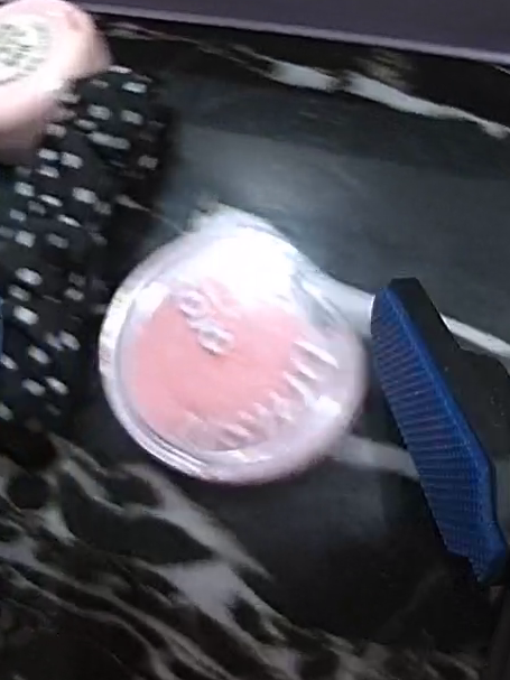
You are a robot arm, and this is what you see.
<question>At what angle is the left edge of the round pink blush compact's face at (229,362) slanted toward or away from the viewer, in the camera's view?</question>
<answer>14° away</answer>
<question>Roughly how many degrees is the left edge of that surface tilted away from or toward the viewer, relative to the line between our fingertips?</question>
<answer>17° away</answer>
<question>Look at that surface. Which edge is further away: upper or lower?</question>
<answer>Upper</answer>
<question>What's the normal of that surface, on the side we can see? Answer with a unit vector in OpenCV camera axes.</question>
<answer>(-0.20, -0.31, -0.93)</answer>
